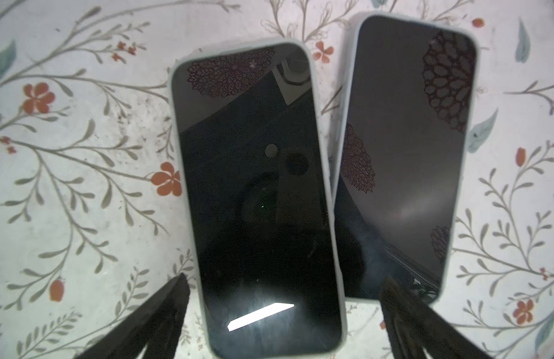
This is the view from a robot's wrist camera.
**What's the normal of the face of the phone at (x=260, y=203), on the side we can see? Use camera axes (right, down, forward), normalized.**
[-0.01, 0.04, -1.00]

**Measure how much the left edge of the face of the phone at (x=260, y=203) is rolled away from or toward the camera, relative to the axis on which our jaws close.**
toward the camera by 1 deg

